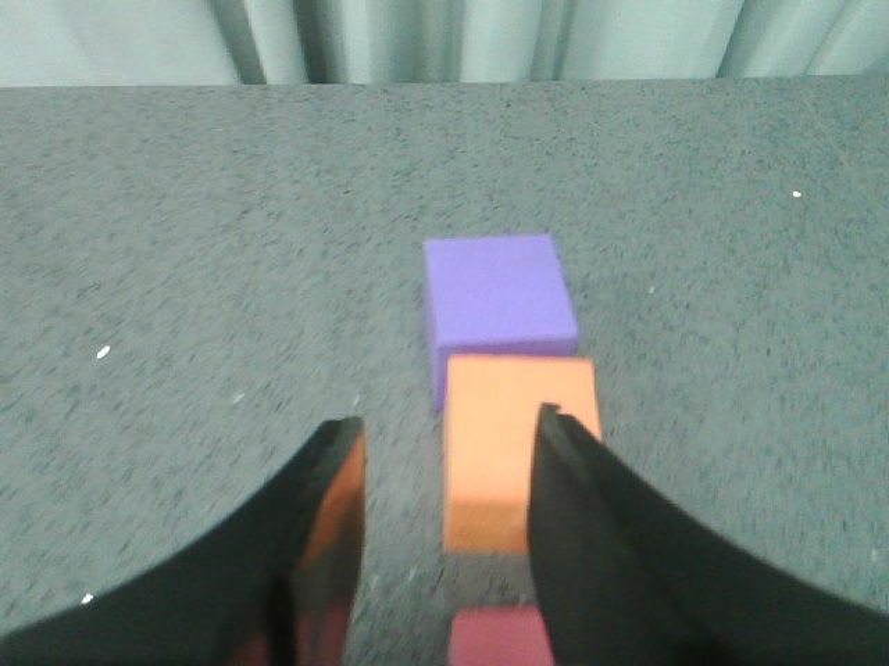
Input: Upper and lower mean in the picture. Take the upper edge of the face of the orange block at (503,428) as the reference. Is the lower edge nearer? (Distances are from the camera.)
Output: yes
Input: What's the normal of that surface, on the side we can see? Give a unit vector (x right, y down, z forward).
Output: x=0.03, y=-0.56, z=-0.83
